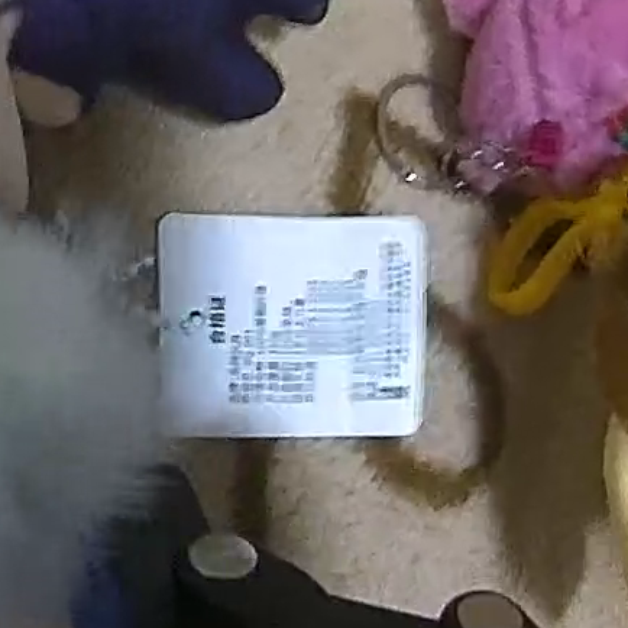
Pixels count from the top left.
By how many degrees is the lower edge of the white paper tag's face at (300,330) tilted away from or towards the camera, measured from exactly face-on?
towards by 5°
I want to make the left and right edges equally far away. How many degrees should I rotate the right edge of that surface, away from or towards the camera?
turn it towards the camera by 17°
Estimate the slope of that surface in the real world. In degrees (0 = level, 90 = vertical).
4°
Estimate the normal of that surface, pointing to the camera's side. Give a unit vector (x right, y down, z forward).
x=0.30, y=-0.11, z=-0.95
